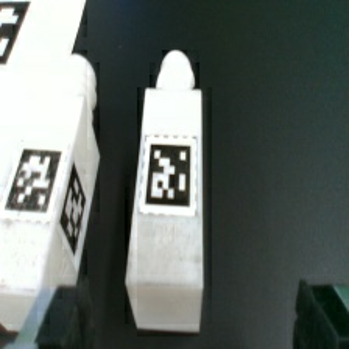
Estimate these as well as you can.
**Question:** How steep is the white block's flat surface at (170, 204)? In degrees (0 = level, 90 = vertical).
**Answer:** 2 deg

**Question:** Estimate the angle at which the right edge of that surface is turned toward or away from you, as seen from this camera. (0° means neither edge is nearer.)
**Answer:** 3 deg toward me

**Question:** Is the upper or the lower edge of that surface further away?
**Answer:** The upper edge

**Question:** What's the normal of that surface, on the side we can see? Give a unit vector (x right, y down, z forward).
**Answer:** (-0.04, -0.62, -0.78)

